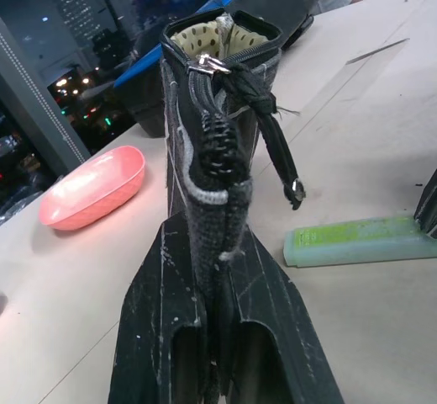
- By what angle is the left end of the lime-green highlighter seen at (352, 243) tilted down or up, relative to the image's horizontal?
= Down by 6°.
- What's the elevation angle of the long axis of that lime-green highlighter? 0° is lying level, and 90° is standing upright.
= 1°.
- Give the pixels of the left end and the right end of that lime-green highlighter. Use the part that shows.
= (283, 250) and (435, 234)
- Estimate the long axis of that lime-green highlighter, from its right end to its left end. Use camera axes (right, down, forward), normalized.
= x=-0.89, y=0.18, z=0.42
